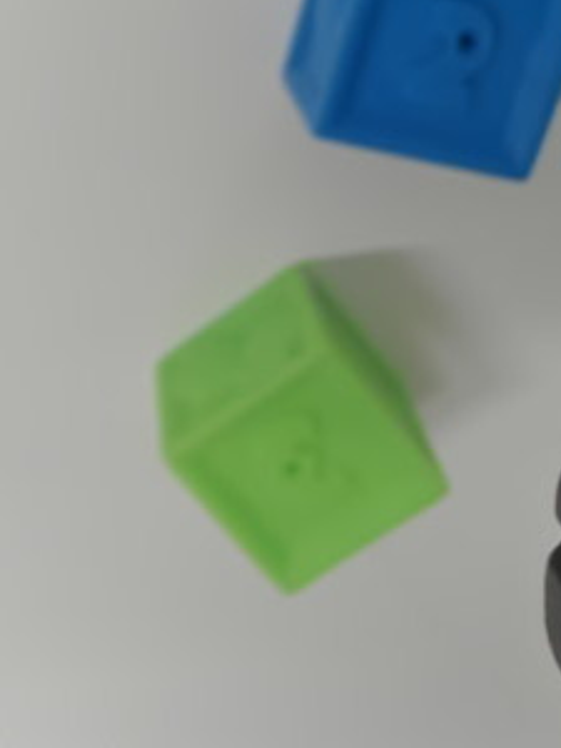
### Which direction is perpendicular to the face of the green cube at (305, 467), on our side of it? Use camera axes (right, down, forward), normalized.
x=0.12, y=0.46, z=-0.88

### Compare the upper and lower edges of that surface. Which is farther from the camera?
lower

